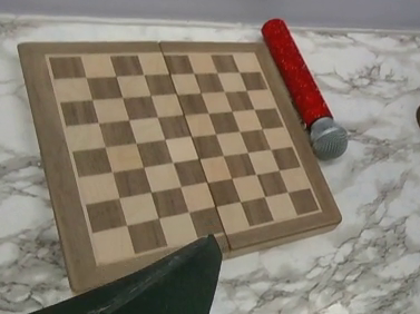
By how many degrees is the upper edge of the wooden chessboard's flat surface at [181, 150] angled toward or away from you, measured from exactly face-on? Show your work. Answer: Normal (right, down, forward): [0.16, -0.53, -0.83]
Result: 33 degrees away
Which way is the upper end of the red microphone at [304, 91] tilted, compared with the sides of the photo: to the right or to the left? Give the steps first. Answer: Ends: upper [268, 21]; lower [338, 156]
Result: left
